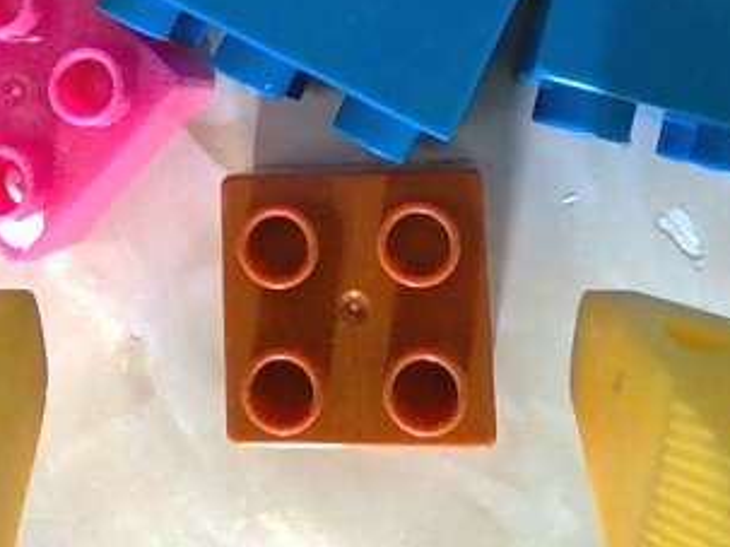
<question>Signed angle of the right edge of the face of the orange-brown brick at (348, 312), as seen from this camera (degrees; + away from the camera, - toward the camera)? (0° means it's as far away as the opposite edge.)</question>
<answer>-4</answer>
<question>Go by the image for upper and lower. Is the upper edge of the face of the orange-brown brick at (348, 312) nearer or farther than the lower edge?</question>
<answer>Nearer</answer>
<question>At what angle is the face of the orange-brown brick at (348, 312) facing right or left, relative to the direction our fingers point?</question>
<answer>8° left</answer>
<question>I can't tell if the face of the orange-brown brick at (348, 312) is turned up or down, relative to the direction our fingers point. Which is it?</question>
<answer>Up</answer>
